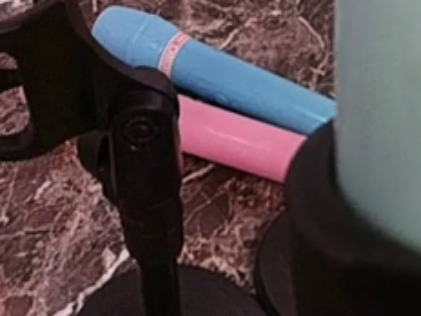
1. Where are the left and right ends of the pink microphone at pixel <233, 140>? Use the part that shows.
<172, 118> and <293, 163>
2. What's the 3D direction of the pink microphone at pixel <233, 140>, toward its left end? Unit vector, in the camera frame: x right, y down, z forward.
(-0.92, -0.34, 0.18)
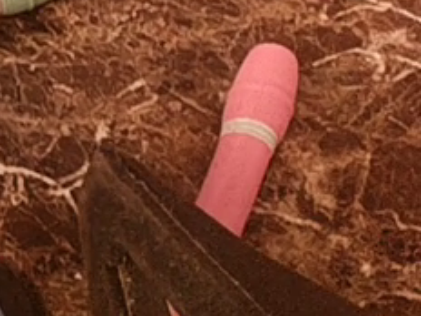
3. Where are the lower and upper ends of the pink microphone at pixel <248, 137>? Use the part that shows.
<214, 228> and <276, 44>
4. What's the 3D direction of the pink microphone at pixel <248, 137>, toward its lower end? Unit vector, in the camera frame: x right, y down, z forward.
(-0.32, 0.88, -0.35)
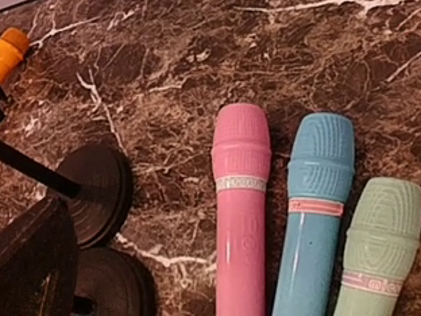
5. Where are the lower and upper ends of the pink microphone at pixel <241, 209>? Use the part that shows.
<239, 315> and <243, 103>
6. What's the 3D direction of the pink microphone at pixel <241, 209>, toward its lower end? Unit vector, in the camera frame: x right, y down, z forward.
(-0.05, 0.96, -0.29)
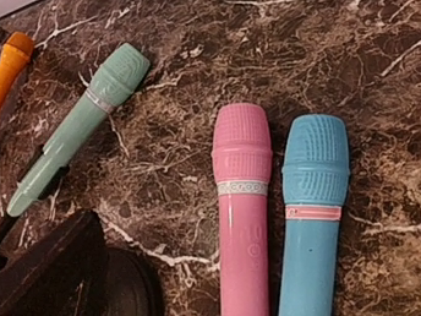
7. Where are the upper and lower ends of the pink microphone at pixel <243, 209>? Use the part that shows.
<242, 103> and <246, 315>
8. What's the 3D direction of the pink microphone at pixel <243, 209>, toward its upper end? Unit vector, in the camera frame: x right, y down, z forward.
(0.02, -0.98, 0.22)
